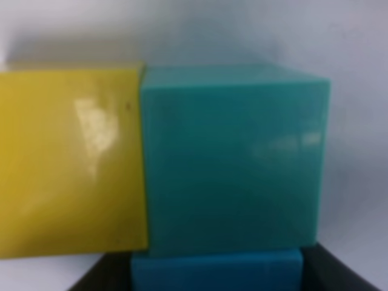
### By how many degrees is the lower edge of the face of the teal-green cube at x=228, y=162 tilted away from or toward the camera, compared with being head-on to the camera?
21° away

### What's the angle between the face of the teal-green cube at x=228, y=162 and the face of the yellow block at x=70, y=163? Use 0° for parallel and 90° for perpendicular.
2°

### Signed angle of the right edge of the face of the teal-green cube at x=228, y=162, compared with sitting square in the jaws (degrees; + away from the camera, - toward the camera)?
2

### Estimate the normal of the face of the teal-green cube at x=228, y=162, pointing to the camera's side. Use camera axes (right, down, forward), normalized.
(0.07, 0.31, -0.95)

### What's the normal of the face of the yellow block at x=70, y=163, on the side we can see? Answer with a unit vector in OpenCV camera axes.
(0.07, 0.29, -0.96)

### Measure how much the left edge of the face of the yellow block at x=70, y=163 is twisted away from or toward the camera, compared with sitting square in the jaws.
2° toward

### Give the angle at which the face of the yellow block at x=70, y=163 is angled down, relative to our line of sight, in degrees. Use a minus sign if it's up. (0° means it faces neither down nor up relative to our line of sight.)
20

